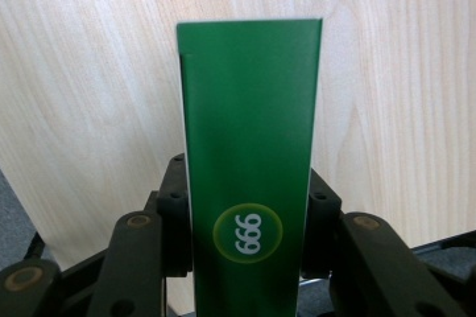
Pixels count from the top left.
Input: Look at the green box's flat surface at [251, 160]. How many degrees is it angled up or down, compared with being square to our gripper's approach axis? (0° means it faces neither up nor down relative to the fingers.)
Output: down by 2°
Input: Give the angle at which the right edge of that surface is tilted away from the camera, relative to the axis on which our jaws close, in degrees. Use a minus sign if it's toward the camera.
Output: 0
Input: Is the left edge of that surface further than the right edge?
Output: no
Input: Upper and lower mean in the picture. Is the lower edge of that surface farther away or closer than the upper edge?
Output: farther away
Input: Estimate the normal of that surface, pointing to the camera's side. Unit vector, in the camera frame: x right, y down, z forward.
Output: (0.10, 0.34, -0.94)
